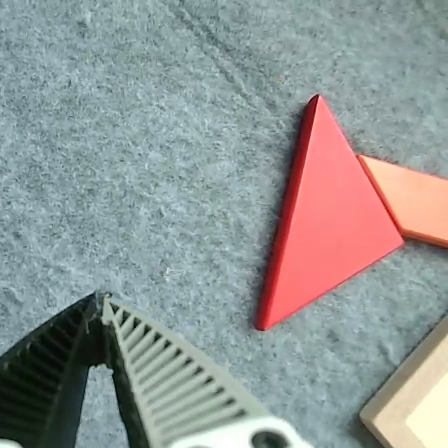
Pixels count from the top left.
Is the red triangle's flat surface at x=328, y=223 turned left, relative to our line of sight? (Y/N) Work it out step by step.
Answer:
Normal (right, down, forward): x=0.32, y=-0.15, z=-0.93
Result: N
